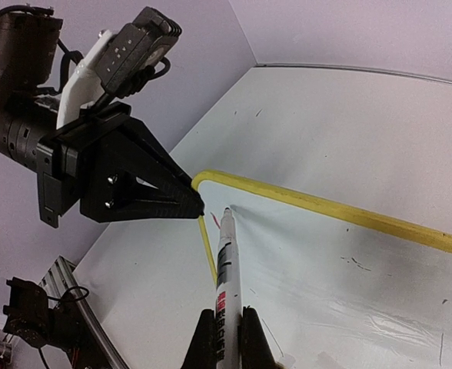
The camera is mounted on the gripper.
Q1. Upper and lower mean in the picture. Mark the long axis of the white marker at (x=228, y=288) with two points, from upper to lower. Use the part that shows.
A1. (x=229, y=208) and (x=228, y=368)

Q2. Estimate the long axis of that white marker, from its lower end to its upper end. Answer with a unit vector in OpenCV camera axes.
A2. (0.01, -0.45, 0.89)

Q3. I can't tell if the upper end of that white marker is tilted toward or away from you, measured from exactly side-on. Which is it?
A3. Away

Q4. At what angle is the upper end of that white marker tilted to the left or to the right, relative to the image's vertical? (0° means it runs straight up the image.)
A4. 0°

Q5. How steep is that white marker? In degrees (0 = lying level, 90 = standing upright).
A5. 20°

